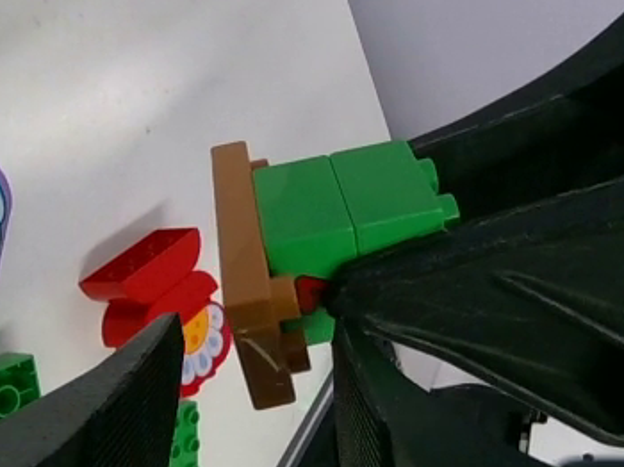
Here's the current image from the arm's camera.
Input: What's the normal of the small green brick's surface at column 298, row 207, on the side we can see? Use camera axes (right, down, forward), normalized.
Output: x=-0.11, y=-0.78, z=-0.61
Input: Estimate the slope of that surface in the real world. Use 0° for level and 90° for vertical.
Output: 75 deg
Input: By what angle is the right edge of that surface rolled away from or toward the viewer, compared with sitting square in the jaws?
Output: 8 deg toward the viewer
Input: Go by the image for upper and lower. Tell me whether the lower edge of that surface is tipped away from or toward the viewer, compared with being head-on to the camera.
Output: Toward the viewer
